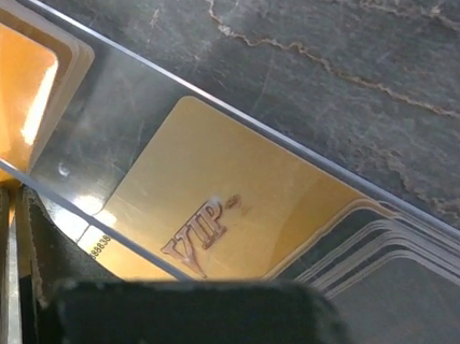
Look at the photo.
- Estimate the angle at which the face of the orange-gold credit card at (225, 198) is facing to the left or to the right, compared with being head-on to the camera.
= 6° left
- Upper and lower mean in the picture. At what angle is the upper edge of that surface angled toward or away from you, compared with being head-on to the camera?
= 29° toward
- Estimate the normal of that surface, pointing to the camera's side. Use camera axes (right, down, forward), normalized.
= [-0.09, 0.44, -0.89]
